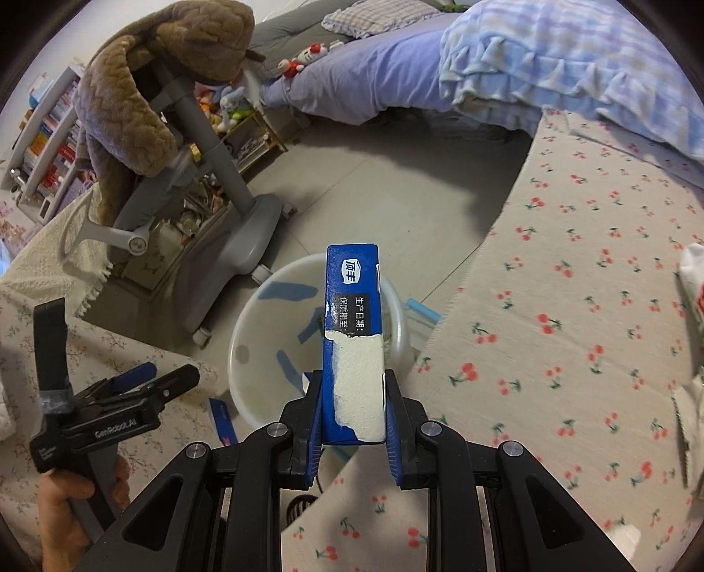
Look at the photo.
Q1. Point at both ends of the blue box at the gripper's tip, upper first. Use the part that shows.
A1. [350, 244] and [355, 444]

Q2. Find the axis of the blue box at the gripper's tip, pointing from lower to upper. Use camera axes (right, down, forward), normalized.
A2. x=-0.02, y=-0.89, z=0.46

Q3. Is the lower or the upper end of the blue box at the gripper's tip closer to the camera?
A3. The lower end.

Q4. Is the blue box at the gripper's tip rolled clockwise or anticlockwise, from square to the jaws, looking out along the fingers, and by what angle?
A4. 2° anticlockwise.

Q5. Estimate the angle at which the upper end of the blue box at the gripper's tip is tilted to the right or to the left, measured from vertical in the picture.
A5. 1° to the left.

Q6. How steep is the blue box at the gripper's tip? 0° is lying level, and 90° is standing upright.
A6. 6°.

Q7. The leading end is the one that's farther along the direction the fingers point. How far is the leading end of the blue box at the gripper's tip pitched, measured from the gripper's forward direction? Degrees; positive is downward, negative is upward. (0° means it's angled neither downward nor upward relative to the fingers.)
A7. -53

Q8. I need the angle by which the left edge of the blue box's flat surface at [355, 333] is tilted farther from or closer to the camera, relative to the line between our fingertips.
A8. 9° farther from the camera.

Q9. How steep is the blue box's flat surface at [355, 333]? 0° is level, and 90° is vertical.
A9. 19°.

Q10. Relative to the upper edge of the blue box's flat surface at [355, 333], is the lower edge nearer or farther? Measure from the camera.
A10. Nearer.

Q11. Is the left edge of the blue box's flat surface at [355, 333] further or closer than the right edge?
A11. Further.

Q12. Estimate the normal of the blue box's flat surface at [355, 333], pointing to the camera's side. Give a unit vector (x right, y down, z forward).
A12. x=-0.16, y=-0.44, z=-0.88

